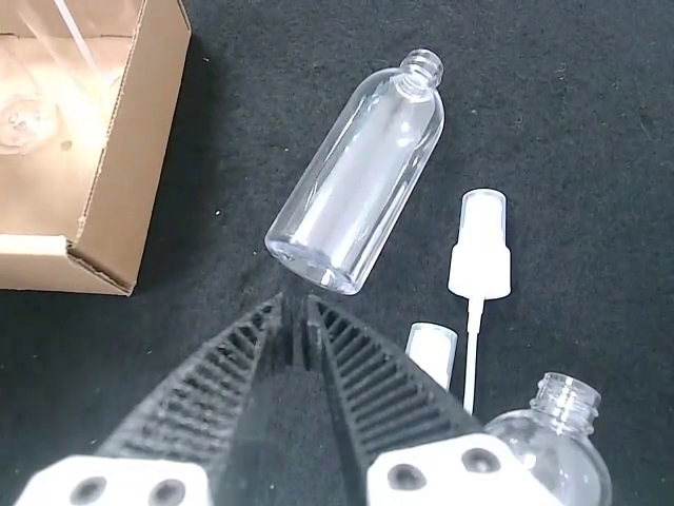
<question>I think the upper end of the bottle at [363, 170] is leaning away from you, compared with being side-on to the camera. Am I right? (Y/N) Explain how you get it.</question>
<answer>Ends: upper [429, 50]; lower [304, 278]
Axis, lower to upper (right, down, forward): x=0.44, y=-0.83, z=0.34
Result: Y</answer>
